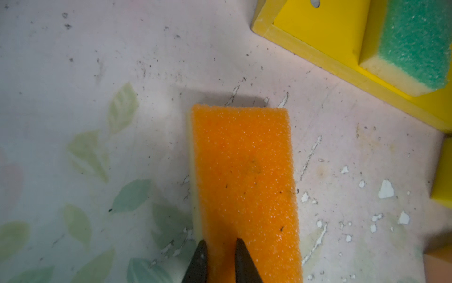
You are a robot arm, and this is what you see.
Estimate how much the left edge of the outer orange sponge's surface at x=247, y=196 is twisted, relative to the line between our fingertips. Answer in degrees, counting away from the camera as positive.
-12
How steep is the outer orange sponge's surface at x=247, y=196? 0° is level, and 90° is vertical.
5 degrees
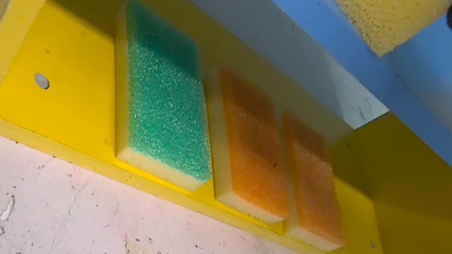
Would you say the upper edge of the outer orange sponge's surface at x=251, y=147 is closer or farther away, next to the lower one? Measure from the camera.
farther away
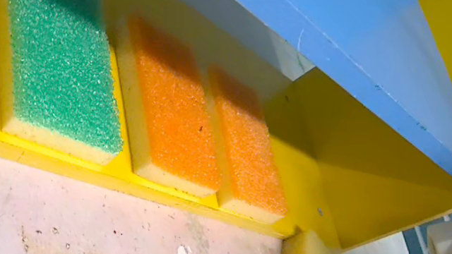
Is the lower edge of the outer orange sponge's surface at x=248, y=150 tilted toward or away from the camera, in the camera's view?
toward
